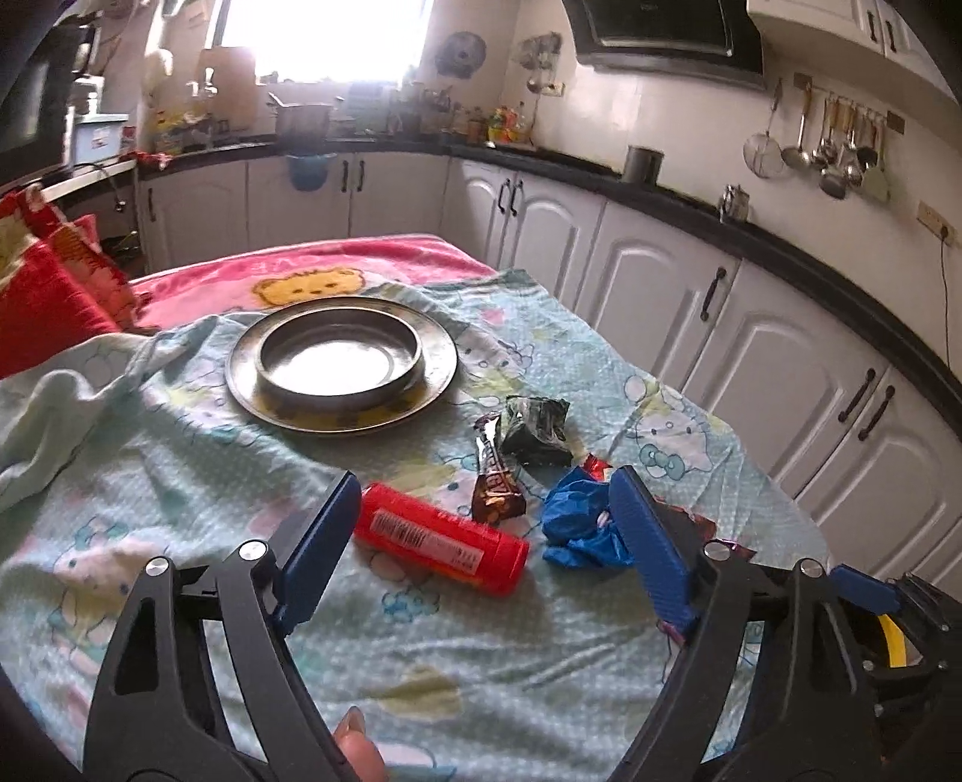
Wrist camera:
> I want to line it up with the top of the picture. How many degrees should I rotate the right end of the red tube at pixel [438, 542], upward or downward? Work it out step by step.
Ends: right [522, 574]; left [356, 504]
Result: Turn it up by 23 degrees.
